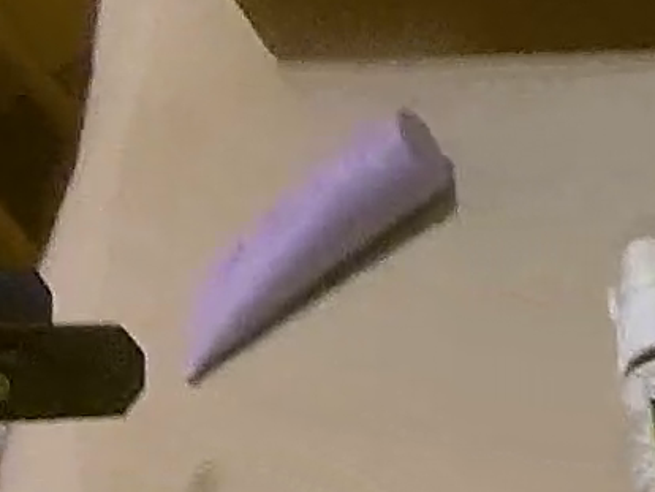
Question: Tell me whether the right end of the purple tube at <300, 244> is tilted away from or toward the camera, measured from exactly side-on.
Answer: toward the camera

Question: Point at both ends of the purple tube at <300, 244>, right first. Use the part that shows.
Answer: <430, 132> and <177, 361>

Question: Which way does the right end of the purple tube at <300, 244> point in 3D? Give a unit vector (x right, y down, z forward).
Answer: [0.71, -0.57, -0.41]

